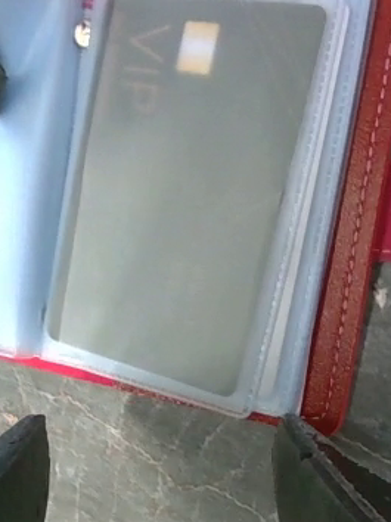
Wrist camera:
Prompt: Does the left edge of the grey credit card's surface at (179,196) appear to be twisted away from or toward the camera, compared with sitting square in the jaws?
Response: away

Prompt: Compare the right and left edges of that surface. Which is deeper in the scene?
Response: the left edge

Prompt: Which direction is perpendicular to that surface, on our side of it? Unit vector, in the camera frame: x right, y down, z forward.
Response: (-0.36, -0.02, -0.93)

